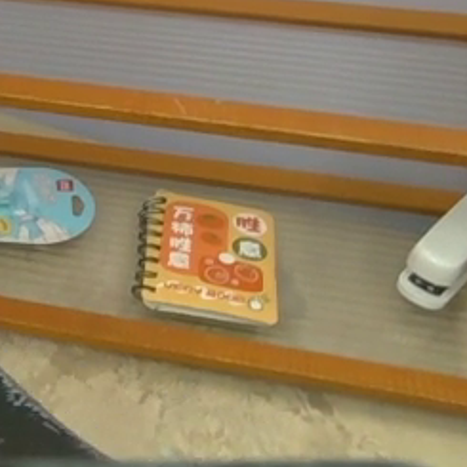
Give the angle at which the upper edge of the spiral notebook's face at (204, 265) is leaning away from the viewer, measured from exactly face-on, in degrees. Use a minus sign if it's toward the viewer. 47
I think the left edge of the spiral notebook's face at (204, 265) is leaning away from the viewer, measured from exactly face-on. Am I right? No
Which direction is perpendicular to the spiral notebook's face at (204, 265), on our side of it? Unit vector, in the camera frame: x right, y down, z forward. (0.22, -0.74, -0.64)
